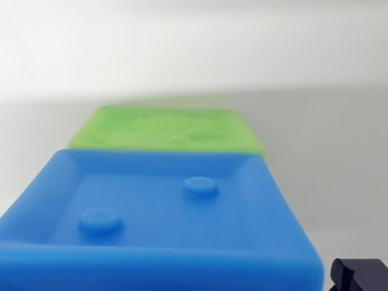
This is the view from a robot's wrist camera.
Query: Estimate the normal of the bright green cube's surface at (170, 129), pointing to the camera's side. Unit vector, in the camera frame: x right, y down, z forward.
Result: (0.04, -0.96, -0.29)
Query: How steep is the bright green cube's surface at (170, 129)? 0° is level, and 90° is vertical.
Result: 89°
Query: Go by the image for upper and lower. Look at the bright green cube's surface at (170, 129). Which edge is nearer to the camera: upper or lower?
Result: the lower edge
